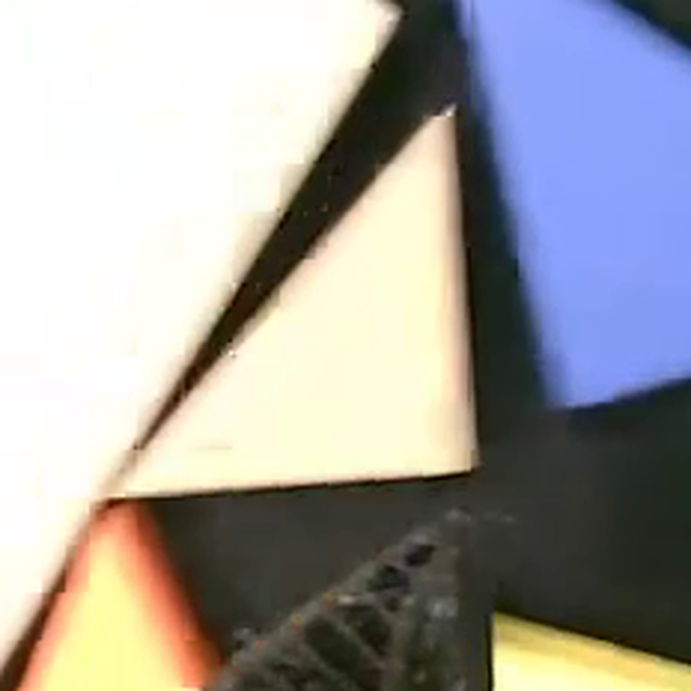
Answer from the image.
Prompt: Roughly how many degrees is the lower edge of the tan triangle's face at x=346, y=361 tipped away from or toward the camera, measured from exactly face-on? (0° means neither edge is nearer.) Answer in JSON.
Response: {"direction": "away", "degrees": 14}

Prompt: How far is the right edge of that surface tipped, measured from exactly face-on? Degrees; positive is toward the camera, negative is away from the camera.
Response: 4

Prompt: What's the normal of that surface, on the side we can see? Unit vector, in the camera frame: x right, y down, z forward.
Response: (-0.07, 0.24, -0.97)

